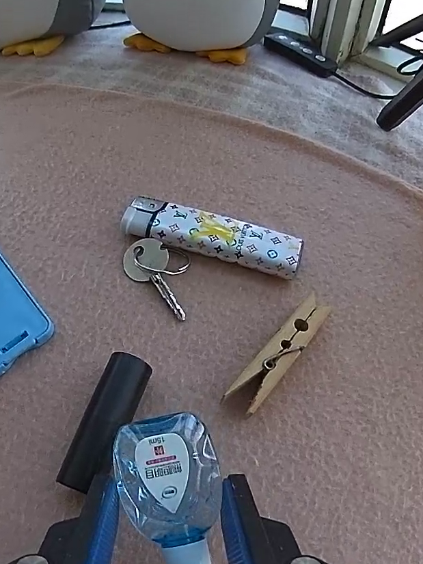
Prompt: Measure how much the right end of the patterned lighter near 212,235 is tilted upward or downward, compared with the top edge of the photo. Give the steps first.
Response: Ends: right 300,264; left 123,211
Result: 17 degrees down

